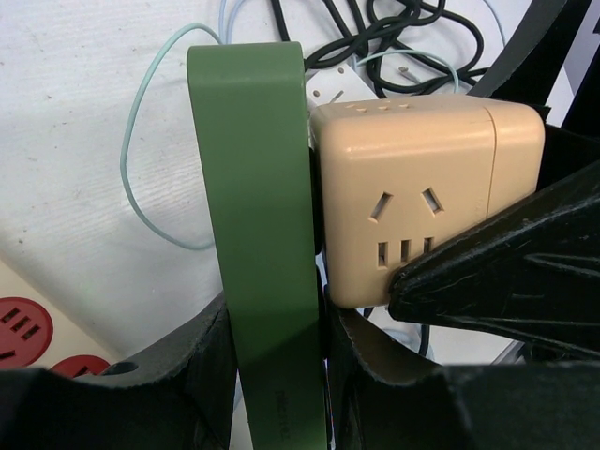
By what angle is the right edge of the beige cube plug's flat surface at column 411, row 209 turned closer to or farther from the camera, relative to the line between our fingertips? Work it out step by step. Normal (right, down, forward): (0.05, 0.43, -0.90)
Line between the fingertips: (1.00, 0.00, 0.00)
Result: Farther from the camera by 3 degrees
